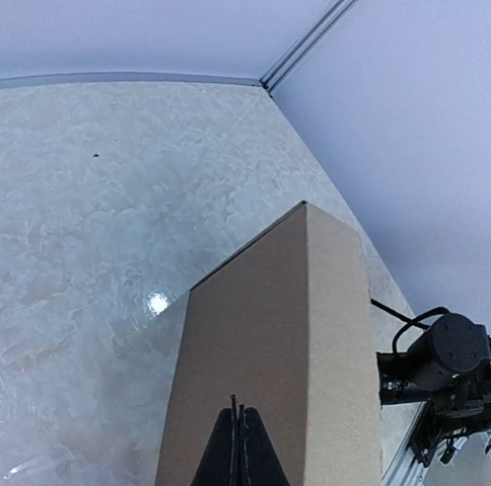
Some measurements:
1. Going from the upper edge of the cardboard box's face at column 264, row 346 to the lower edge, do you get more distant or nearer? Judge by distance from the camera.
Nearer.
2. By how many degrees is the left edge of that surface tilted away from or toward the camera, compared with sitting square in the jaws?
Away from the camera by 54 deg.
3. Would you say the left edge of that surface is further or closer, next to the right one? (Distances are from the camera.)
Further.
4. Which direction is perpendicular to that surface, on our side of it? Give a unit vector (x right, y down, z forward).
x=-0.81, y=-0.41, z=-0.42
